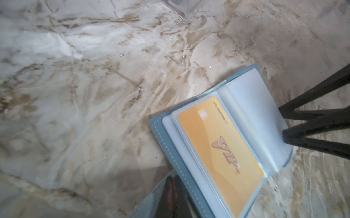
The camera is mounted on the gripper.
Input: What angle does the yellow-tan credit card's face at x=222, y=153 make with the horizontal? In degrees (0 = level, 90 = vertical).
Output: 6 degrees
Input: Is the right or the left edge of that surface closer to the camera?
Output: the left edge
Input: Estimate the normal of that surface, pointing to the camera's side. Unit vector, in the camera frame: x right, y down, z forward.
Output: (0.38, -0.41, -0.83)
